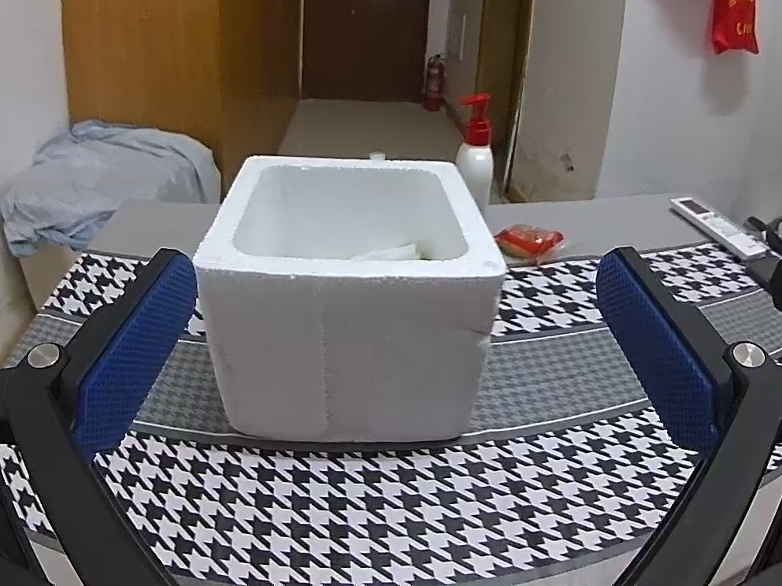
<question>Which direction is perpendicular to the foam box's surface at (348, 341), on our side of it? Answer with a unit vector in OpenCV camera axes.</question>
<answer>[0.09, 0.60, -0.79]</answer>
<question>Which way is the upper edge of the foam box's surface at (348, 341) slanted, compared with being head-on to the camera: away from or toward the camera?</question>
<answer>Toward the camera</answer>
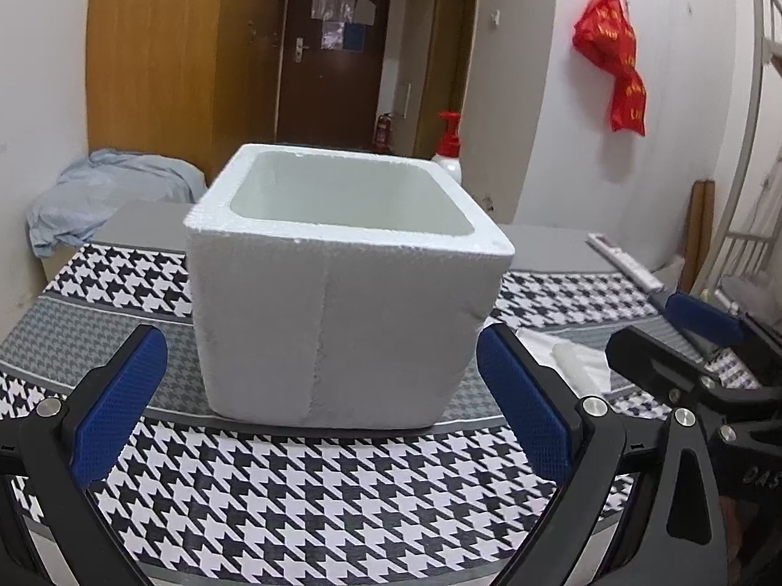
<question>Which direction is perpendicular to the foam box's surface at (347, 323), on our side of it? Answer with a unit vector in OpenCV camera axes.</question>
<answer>[0.17, 0.59, -0.79]</answer>
